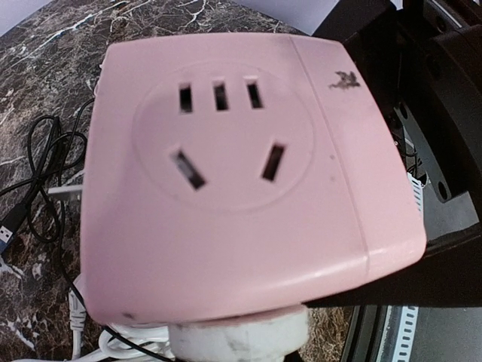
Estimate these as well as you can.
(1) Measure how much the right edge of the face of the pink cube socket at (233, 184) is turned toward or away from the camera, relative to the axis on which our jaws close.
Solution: away by 6 degrees
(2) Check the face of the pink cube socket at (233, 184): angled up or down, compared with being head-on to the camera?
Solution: up
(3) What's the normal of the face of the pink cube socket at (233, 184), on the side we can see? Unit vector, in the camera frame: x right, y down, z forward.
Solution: (0.11, -0.40, -0.91)
